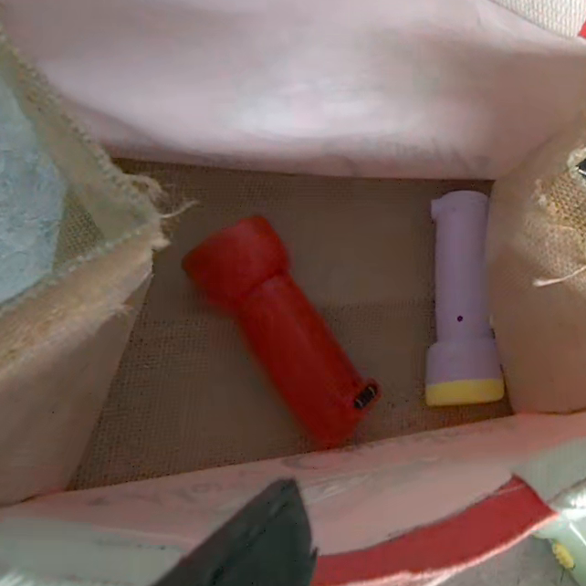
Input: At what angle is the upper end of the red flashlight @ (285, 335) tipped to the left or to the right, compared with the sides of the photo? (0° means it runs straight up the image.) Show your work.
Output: Ends: upper (219, 229); lower (350, 440)
Result: 32° to the left
